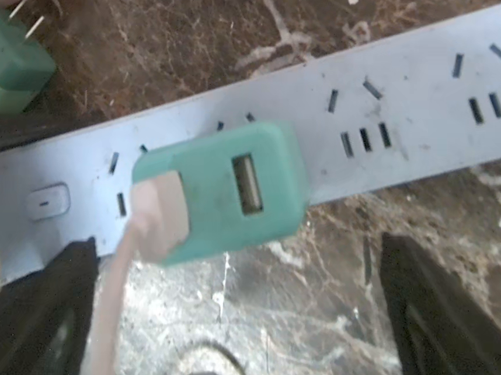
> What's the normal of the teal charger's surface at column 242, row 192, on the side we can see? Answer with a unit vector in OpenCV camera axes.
[-0.13, 0.16, -0.98]
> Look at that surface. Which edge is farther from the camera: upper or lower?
lower
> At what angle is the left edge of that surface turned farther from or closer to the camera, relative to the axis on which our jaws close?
9 degrees farther
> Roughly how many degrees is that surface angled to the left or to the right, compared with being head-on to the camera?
9 degrees left
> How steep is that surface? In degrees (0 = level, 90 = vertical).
3 degrees
